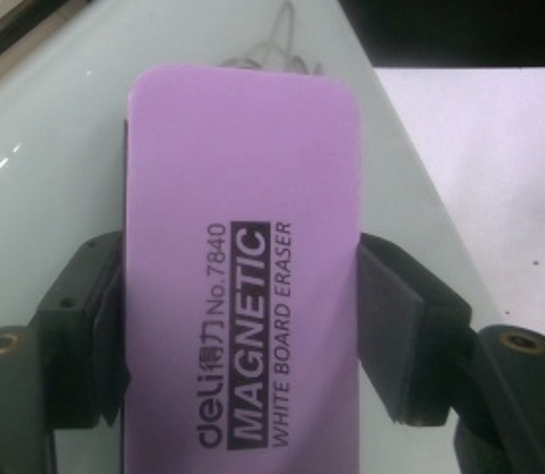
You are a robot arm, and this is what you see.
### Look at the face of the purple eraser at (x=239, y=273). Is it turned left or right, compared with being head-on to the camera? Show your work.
Normal (right, down, forward): [0.30, -0.09, -0.95]
Result: Right

